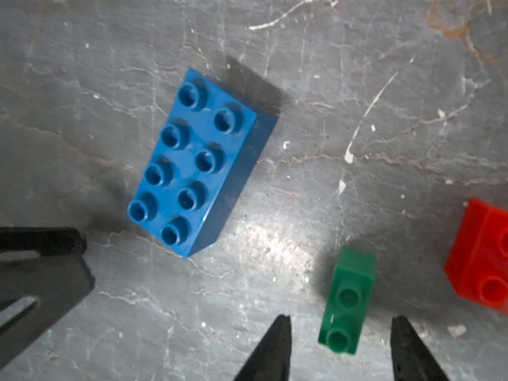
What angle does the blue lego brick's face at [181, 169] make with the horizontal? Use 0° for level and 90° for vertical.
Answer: 2°
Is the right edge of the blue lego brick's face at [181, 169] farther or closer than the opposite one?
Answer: Closer
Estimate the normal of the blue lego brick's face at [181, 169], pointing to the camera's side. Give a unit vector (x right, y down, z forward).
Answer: x=-0.46, y=0.11, z=-0.88
